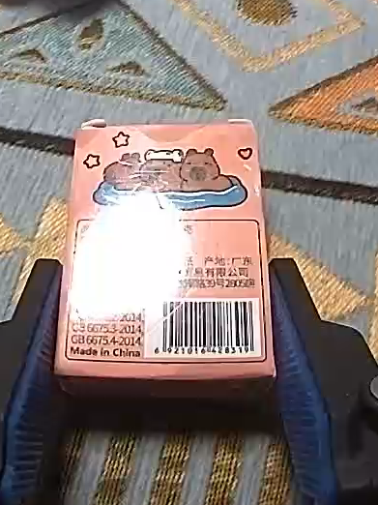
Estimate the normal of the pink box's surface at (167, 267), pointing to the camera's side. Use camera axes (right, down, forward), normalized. [-0.02, -0.43, -0.90]
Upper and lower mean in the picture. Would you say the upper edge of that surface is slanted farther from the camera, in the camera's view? yes
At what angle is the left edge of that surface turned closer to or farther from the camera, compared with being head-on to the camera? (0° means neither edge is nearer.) 3 deg farther from the camera
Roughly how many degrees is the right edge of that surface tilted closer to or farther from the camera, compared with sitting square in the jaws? 4 deg closer to the camera
